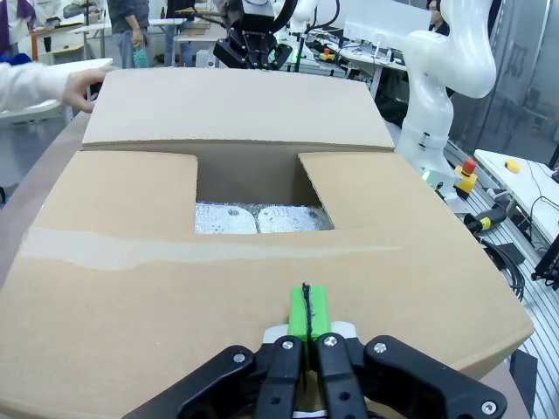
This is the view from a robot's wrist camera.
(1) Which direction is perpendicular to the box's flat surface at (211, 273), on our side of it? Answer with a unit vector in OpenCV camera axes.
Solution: x=0.13, y=-0.80, z=-0.59
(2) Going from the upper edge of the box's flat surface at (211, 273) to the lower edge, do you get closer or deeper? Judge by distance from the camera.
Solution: Closer.
